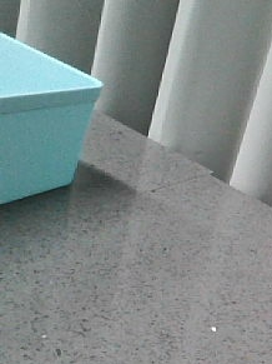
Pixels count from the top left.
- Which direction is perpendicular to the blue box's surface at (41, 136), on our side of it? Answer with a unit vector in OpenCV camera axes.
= [0.78, 0.47, -0.41]
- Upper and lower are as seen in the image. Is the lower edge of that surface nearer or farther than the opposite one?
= Farther.
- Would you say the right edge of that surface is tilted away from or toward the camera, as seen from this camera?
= Away.
